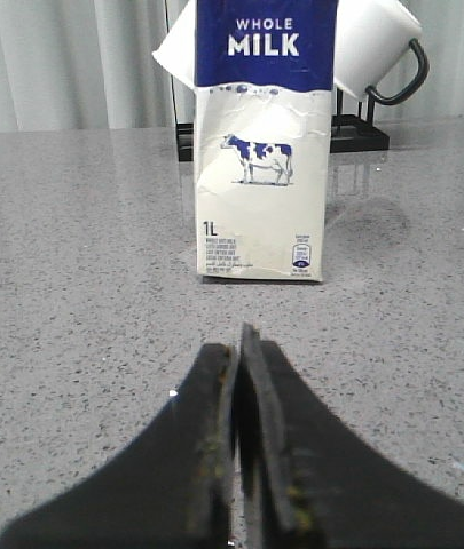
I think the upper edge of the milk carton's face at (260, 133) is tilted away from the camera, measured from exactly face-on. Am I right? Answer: No.
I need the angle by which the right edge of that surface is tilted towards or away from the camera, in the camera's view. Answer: 6 degrees towards.
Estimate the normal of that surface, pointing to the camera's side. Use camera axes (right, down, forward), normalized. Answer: [-0.15, 0.40, -0.91]
